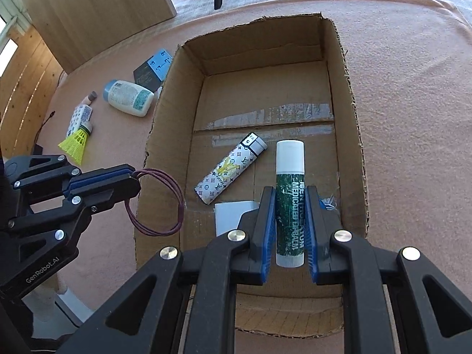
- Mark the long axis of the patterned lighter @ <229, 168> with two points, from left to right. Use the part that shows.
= <199, 199> and <260, 138>
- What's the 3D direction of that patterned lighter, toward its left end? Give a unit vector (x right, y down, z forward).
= [-0.71, 0.70, 0.11]
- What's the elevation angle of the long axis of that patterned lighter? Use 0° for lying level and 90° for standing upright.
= 1 degree
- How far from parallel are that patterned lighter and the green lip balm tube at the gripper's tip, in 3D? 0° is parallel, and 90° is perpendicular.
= 45 degrees
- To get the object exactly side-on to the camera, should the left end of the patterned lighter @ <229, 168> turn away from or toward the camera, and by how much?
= turn it toward the camera by 6 degrees
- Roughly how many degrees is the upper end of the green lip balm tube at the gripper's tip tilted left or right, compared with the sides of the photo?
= 0 degrees
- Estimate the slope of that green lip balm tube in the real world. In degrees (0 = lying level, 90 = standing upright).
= 10 degrees
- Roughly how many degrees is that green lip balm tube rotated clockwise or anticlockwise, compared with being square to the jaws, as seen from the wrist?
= 0 degrees
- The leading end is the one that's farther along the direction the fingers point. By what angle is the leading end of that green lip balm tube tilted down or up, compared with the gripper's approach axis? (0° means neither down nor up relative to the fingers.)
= up by 61 degrees
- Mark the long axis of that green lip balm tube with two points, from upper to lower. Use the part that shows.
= <289, 139> and <289, 267>
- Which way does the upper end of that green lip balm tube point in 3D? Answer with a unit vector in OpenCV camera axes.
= [0.03, -1.00, 0.05]
